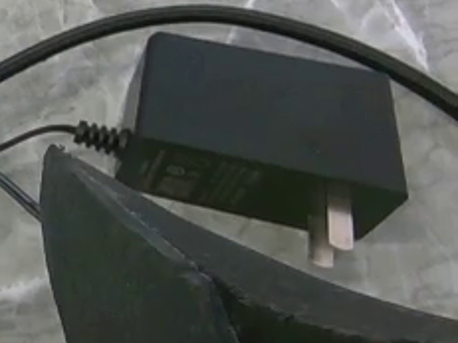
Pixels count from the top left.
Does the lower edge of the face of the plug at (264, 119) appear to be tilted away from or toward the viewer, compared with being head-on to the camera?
Toward.
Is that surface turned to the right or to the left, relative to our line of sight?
Right.
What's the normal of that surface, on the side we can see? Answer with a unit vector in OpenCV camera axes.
[0.31, -0.49, -0.81]
